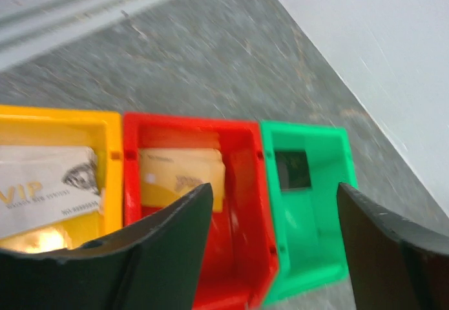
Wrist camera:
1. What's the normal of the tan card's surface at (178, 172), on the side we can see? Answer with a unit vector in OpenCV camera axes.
[0.37, -0.23, -0.90]
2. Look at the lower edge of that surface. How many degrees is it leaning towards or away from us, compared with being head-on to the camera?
11° towards us.
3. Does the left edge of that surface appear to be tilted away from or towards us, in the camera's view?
Towards us.
